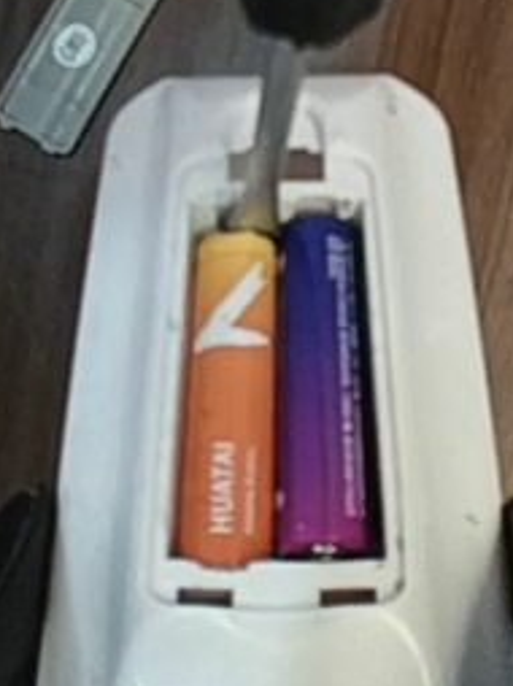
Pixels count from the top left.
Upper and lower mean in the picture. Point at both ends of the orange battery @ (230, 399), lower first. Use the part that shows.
(225, 566) and (236, 232)
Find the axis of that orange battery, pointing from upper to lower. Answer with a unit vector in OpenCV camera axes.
[-0.01, 0.87, -0.50]
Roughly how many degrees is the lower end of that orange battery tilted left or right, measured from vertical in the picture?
2° left
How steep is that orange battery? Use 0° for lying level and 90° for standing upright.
31°
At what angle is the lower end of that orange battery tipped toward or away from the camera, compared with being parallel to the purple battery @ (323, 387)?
2° toward
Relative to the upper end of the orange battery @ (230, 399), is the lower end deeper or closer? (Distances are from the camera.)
Closer
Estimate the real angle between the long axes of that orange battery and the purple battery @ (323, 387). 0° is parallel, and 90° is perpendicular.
2°
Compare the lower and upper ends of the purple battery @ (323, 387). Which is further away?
Upper
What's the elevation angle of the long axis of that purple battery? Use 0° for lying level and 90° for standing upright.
30°
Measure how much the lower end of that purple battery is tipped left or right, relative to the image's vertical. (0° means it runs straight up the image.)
1° right
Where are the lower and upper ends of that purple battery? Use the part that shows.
(325, 557) and (320, 217)
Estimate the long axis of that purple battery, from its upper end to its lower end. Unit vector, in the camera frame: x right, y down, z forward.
[-0.03, 0.88, -0.47]
